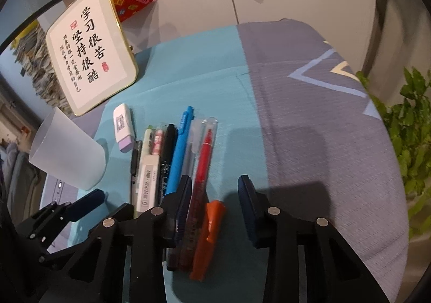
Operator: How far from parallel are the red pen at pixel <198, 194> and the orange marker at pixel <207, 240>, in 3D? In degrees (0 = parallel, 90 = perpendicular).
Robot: 6 degrees
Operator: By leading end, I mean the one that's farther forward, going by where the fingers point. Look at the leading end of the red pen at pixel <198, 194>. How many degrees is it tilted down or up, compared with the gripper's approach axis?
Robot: 44 degrees up
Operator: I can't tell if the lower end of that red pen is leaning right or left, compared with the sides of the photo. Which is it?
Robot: left
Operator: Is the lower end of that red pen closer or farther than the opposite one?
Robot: closer
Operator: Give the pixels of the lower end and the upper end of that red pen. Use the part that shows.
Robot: <185, 270> and <212, 117>
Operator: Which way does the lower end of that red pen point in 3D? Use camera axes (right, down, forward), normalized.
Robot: x=-0.14, y=0.89, z=-0.44
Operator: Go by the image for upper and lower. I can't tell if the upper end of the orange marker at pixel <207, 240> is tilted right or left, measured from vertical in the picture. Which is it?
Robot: right
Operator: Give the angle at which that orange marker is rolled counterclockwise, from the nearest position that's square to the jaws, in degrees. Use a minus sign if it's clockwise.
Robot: -18
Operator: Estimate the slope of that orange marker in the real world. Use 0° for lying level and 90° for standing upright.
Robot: 1 degree
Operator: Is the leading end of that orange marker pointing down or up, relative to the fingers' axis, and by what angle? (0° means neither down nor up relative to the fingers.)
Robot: 47 degrees up
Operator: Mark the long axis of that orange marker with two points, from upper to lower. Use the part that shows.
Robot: <217, 200> and <196, 280>
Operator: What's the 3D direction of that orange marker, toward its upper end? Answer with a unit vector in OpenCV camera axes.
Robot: x=0.22, y=-0.90, z=0.38
